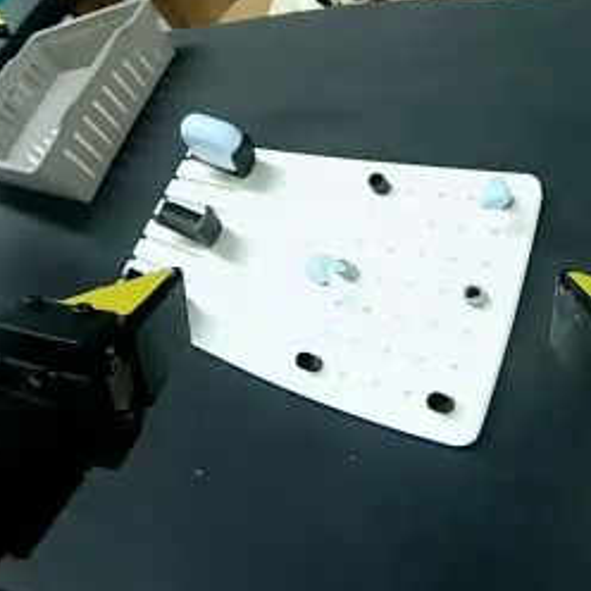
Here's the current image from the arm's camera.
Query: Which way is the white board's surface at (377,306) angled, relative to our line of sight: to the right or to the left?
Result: to the left
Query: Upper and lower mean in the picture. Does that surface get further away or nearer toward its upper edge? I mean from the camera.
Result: further away
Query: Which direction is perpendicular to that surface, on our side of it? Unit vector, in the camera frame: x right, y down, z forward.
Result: (-0.49, -0.33, -0.80)
